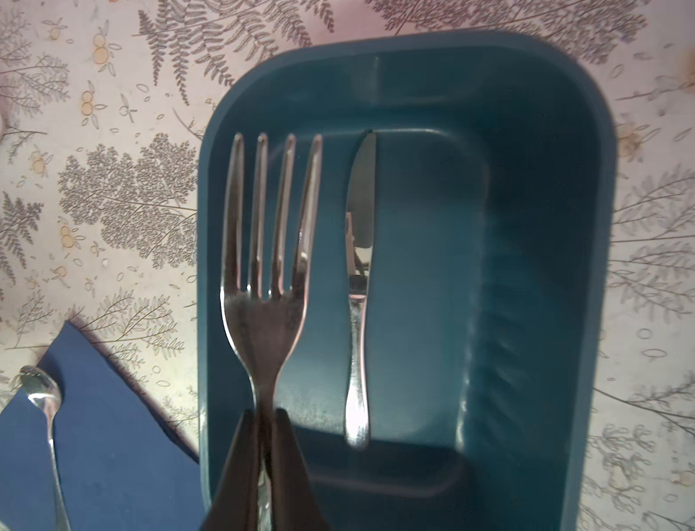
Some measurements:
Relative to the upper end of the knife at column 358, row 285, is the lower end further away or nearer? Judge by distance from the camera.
Further away

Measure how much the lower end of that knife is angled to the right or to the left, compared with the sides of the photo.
1° to the left

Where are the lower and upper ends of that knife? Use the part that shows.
column 357, row 449 and column 360, row 132

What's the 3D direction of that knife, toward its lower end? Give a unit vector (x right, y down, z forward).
x=-0.01, y=0.99, z=0.12

